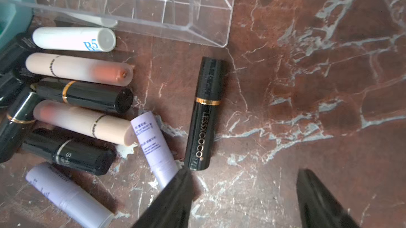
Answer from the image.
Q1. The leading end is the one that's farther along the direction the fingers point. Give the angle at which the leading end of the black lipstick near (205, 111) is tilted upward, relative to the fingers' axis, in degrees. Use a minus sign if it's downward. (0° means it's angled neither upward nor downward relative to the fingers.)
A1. 63

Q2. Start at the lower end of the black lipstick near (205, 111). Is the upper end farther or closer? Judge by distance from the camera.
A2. Closer.

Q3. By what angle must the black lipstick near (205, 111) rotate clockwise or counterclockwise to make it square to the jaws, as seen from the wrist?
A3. Turn it CCW by 13°.

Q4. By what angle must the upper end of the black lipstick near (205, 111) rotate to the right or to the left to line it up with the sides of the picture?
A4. Turn it left by 11°.

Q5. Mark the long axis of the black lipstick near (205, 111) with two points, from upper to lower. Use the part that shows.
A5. (215, 58) and (193, 170)

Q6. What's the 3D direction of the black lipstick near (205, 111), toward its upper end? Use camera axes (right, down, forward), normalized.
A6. (0.18, -0.96, -0.24)

